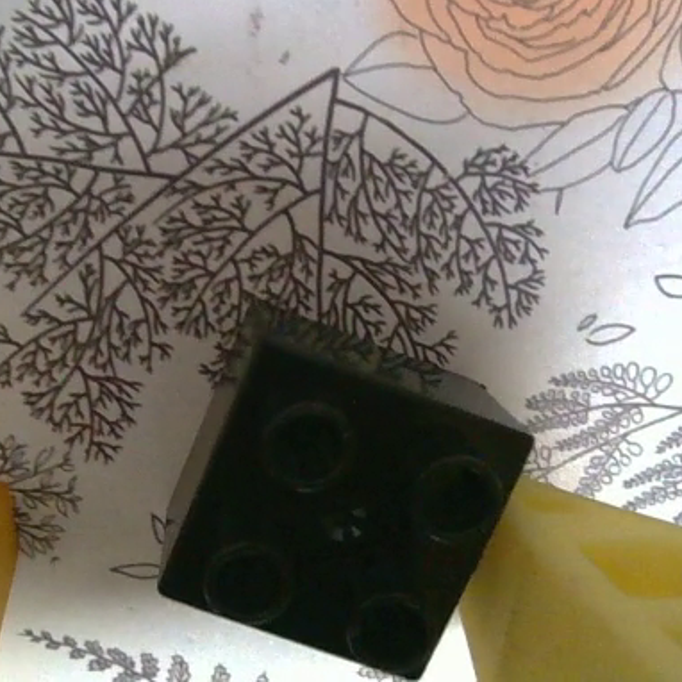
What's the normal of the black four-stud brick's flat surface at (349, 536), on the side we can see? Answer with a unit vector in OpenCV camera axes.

(0.13, 0.22, -0.97)

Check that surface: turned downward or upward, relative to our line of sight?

Down

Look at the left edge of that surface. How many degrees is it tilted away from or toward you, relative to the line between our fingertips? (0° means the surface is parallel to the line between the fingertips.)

Away by 2°

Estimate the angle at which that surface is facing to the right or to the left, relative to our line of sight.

Right by 8°

